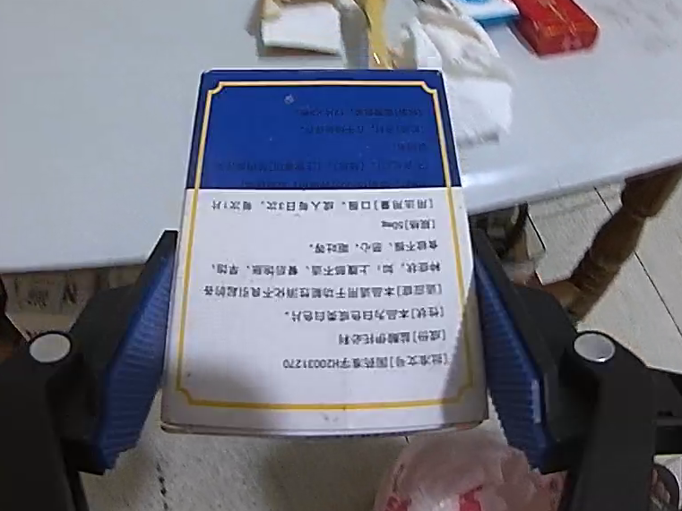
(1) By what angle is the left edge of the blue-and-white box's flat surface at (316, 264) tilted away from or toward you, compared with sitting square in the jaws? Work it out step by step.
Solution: Normal (right, down, forward): (0.02, -0.34, -0.94)
Line between the fingertips: (1.00, 0.00, 0.05)
Result: Away by 2°
